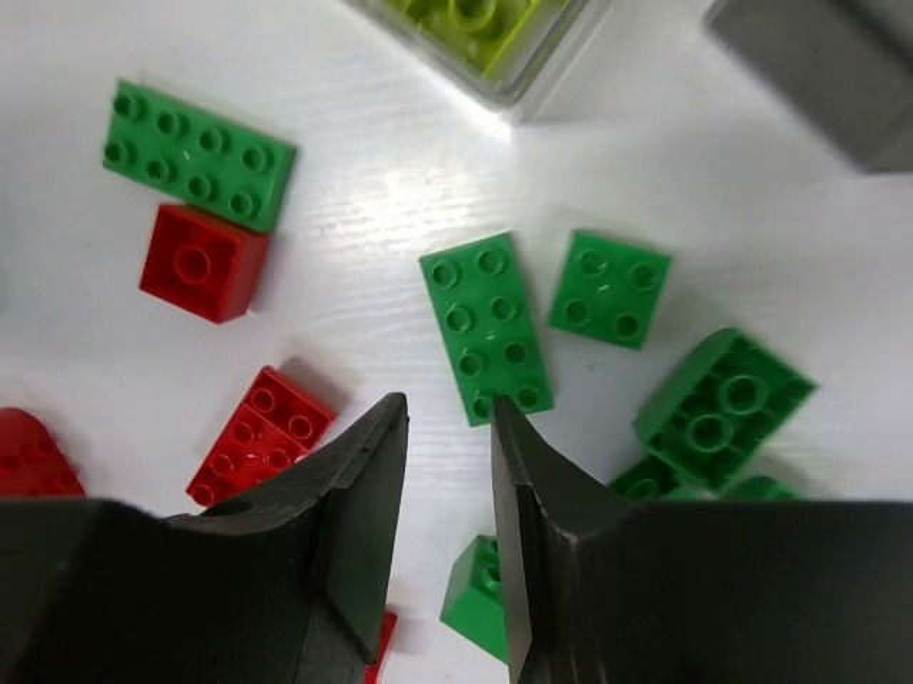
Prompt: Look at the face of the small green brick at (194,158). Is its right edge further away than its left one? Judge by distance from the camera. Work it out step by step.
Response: Normal (right, down, forward): x=-0.15, y=0.24, z=-0.96
Result: nope

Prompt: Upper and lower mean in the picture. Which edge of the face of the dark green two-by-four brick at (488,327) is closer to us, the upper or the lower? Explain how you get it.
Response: Normal (right, down, forward): x=-0.13, y=0.21, z=-0.97
Result: upper

